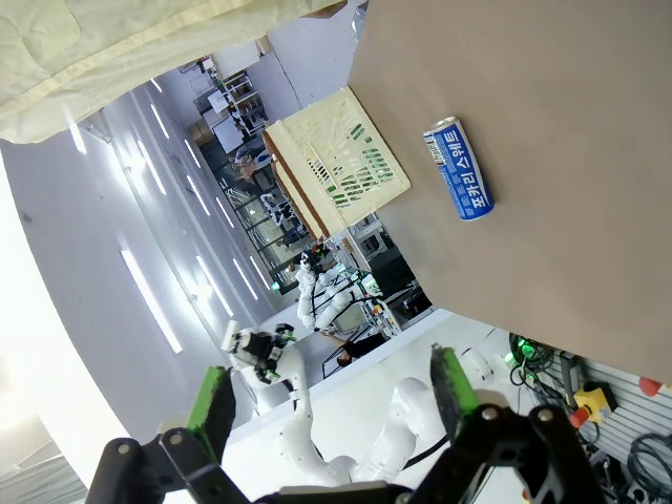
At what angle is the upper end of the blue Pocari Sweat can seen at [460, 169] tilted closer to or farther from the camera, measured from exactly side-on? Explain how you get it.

Ends: upper [437, 122]; lower [480, 217]
Axis, lower to upper (right, down, forward): [-0.49, -0.82, -0.30]
Result: 15 degrees closer.

